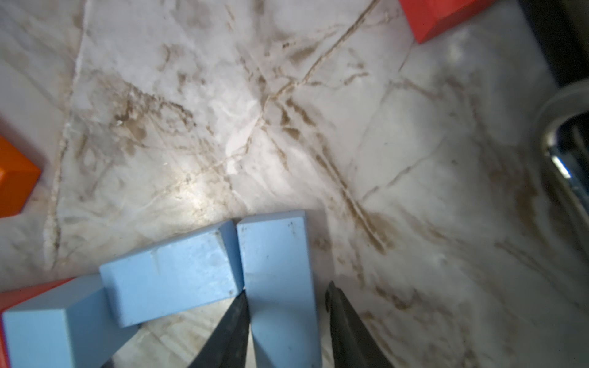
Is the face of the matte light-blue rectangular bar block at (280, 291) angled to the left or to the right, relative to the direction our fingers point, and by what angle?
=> 4 deg left
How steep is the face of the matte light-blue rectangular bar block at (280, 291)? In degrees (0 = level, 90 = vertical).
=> 2 deg
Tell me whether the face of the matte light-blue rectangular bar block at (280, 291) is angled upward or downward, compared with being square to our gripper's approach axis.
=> Up
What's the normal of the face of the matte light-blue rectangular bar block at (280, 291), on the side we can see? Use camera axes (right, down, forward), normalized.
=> x=-0.05, y=0.05, z=-1.00
